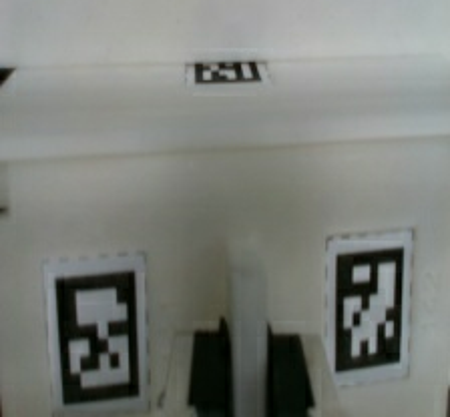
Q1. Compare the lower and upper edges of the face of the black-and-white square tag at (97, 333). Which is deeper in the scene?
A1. Lower

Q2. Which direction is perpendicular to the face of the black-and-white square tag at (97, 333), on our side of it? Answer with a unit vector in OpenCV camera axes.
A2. (0.12, 0.47, -0.88)

